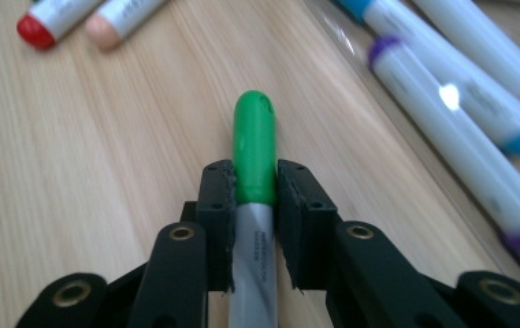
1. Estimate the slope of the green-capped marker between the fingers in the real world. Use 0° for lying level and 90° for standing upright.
0 degrees.
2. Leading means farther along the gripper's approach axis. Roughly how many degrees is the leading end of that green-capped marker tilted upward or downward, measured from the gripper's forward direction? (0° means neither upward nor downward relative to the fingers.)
49 degrees up.
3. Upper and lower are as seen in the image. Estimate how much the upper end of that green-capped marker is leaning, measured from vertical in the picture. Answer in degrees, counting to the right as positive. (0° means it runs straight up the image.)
0
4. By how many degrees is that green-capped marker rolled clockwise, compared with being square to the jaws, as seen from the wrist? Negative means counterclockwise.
3
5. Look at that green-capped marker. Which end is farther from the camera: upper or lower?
Upper.
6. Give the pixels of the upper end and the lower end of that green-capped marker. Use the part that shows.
[255, 90] and [254, 204]
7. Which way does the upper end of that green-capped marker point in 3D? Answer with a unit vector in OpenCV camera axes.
[0.00, -0.92, 0.39]
